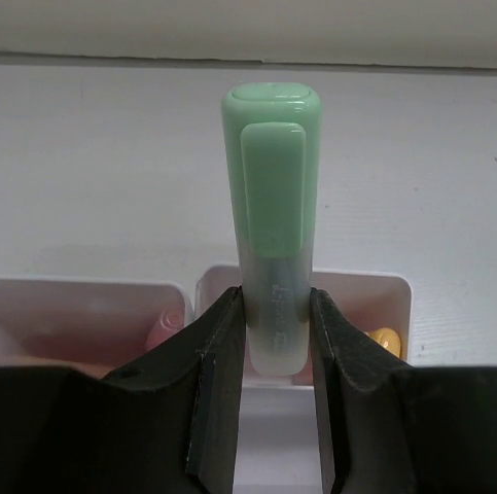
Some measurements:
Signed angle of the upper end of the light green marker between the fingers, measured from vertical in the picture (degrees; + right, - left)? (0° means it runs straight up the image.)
-1
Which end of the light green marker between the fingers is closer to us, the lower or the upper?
upper
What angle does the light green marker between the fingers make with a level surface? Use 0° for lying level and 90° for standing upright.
68°
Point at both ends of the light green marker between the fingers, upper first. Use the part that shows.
(273, 83) and (276, 375)
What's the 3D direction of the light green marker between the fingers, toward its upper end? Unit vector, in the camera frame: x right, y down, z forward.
(-0.05, -0.73, -0.68)
